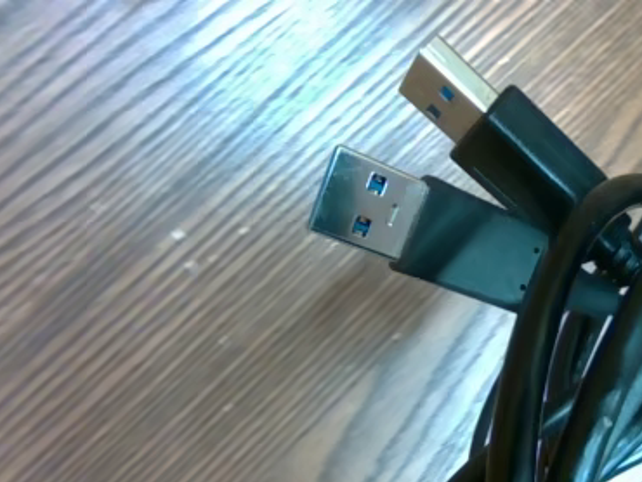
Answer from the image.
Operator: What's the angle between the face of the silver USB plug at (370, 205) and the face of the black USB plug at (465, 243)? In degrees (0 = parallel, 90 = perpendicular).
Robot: 13°
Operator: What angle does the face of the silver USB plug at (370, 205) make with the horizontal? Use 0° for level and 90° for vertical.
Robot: 8°
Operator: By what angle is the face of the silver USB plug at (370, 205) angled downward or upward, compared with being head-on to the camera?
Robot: 8° down
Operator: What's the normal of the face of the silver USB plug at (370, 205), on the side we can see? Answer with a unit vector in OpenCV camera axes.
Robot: (-0.04, 0.19, -0.98)
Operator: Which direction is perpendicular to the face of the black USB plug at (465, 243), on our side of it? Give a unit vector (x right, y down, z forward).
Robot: (0.18, 0.19, -0.96)
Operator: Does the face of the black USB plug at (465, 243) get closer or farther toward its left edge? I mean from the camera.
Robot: closer
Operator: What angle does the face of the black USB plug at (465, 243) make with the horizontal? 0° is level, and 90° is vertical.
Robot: 12°
